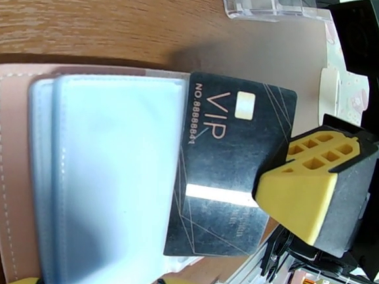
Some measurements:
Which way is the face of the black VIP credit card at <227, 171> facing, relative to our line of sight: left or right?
right

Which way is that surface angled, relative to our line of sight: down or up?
down

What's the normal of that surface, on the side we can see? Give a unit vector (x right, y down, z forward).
[0.18, 0.25, -0.95]

